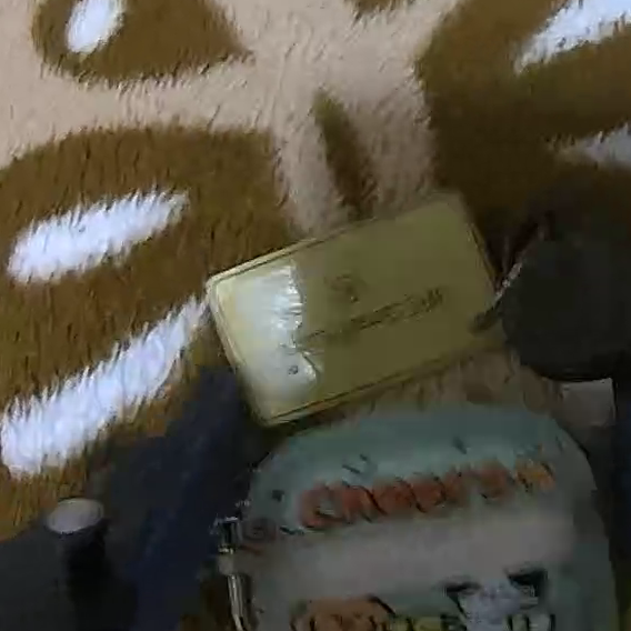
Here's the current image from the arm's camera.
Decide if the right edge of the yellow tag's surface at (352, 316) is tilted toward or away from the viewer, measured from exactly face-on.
toward
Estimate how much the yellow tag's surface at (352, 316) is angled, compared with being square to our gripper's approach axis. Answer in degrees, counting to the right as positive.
-6
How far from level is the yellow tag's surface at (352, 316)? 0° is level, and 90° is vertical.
4 degrees
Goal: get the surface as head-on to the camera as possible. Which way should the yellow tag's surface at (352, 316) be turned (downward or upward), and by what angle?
turn it 11 degrees down
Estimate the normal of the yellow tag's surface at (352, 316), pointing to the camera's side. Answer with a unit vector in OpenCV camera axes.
x=-0.22, y=-0.19, z=-0.96
